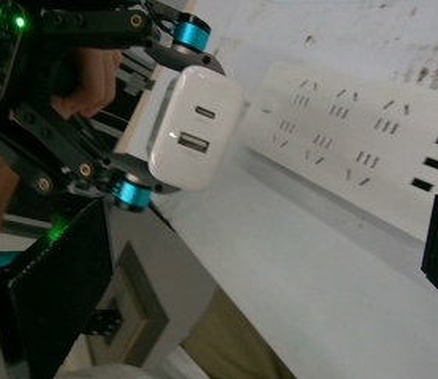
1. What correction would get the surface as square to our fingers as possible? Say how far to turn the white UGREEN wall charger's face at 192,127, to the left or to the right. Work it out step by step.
Normal (right, down, forward): x=0.06, y=0.19, z=-0.98
Fingers: x=0.03, y=-0.31, z=0.95
Result: turn it 5 degrees left
